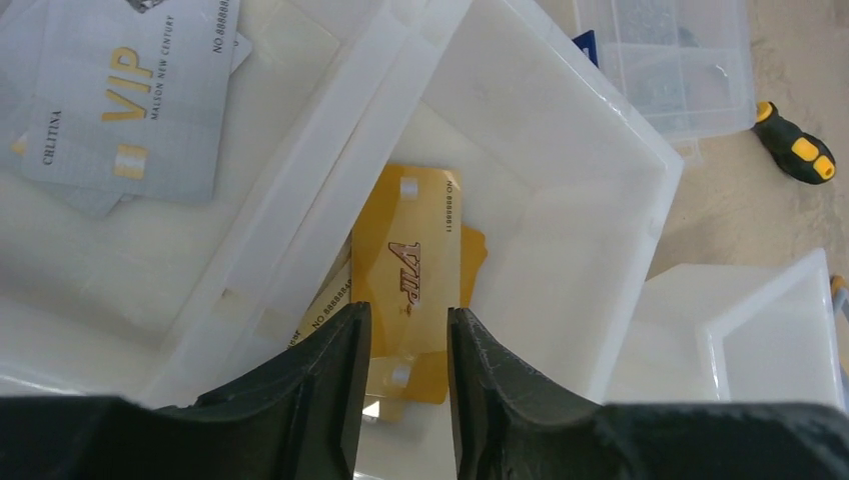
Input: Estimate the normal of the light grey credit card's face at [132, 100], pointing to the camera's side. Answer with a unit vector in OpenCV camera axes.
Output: [0.46, 0.01, -0.89]
